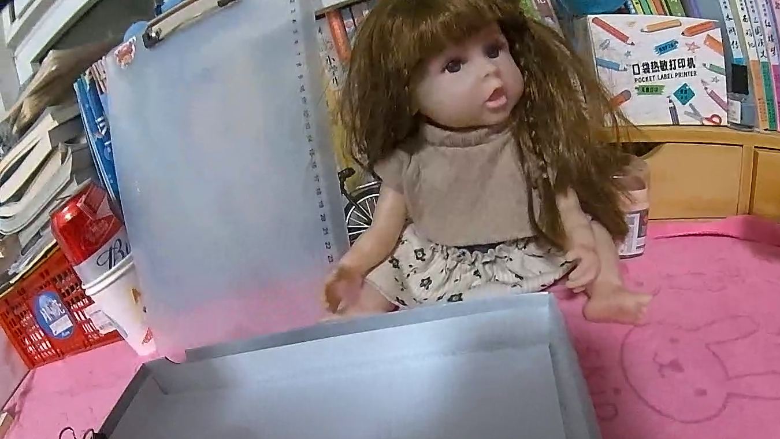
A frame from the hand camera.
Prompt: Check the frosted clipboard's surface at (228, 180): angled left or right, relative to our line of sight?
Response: left

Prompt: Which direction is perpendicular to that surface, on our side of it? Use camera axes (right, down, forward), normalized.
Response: [-0.25, 0.06, -0.97]

